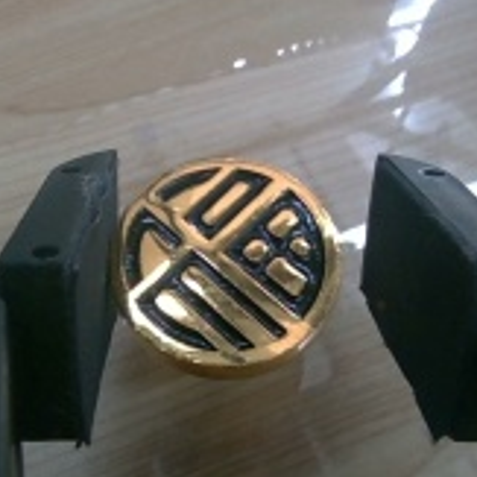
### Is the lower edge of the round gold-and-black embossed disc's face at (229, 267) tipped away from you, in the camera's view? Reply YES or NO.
NO

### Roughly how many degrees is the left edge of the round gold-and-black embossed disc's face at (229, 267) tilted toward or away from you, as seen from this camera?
2° toward

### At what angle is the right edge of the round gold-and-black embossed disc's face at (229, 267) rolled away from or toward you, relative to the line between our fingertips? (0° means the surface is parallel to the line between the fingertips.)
2° toward

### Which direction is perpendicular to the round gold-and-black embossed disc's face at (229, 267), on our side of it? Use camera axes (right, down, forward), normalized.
x=0.04, y=-0.41, z=-0.91

